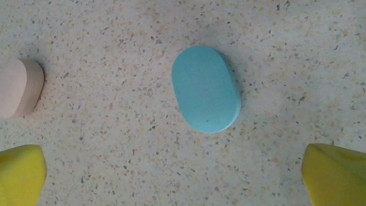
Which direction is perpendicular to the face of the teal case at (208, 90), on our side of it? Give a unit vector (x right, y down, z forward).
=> (-0.35, 0.06, -0.93)
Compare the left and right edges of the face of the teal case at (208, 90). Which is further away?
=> Left
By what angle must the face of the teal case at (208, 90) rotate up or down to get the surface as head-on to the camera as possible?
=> Turn it up by 1°
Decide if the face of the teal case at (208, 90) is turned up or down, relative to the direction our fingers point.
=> Up
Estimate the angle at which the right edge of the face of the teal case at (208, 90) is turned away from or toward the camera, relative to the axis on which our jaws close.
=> Toward by 23°
